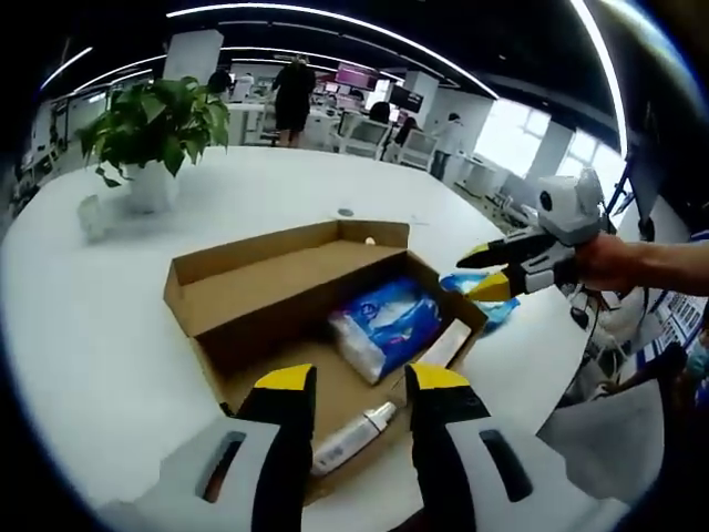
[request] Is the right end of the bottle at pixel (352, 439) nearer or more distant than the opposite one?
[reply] more distant
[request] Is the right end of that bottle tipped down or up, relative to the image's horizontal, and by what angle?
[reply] up by 37 degrees
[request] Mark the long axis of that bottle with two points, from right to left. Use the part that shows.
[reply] (393, 404) and (308, 469)
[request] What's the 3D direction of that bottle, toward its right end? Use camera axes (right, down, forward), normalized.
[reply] (0.73, -0.27, 0.63)
